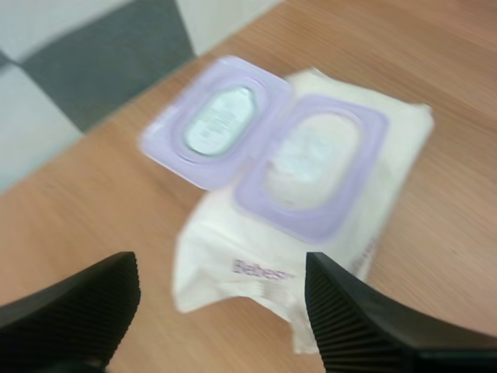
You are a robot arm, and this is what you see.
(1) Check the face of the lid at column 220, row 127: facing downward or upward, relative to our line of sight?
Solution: Up.
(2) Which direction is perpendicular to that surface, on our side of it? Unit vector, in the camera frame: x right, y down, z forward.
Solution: x=0.05, y=-0.45, z=-0.89
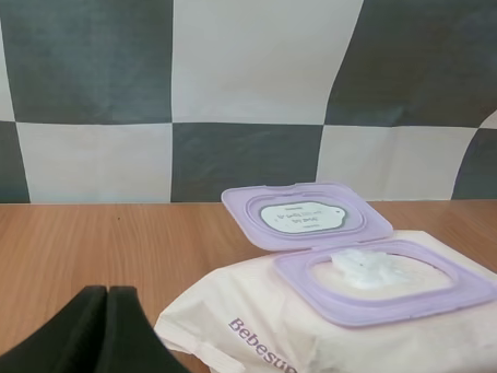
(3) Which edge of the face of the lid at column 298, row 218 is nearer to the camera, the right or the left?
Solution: Left.
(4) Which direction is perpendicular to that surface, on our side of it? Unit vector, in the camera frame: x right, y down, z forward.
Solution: x=0.23, y=-0.83, z=-0.50
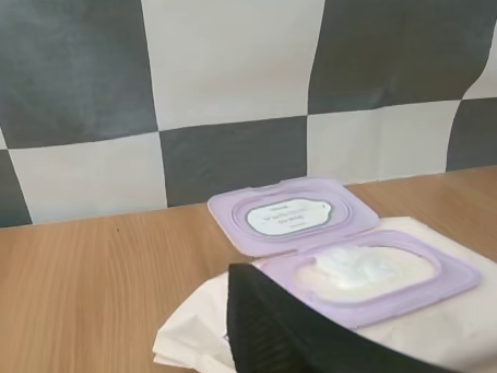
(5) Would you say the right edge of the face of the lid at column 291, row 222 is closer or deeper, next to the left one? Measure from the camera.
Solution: Deeper.
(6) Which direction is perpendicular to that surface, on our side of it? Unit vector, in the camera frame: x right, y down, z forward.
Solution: x=0.11, y=-0.82, z=-0.55
